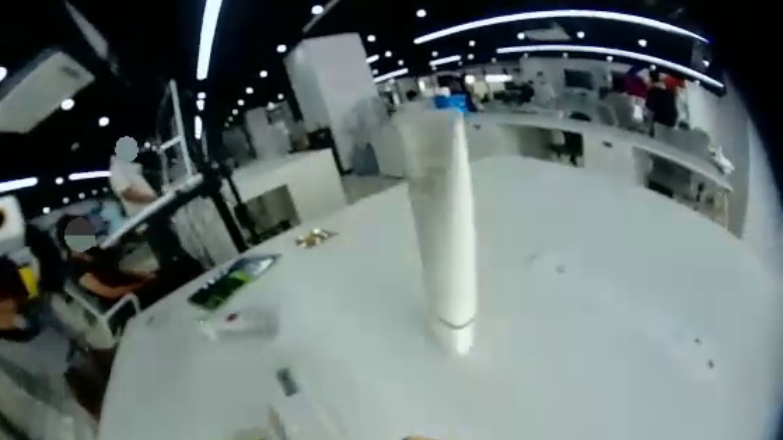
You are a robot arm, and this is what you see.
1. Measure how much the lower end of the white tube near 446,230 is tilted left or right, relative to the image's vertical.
7 deg right
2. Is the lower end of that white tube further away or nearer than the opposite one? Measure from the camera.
further away
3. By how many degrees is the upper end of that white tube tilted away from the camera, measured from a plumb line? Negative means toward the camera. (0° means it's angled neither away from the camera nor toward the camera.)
2
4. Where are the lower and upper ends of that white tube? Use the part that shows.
453,354 and 424,109
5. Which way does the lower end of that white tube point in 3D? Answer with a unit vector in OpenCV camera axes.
[0.18, 0.93, 0.33]
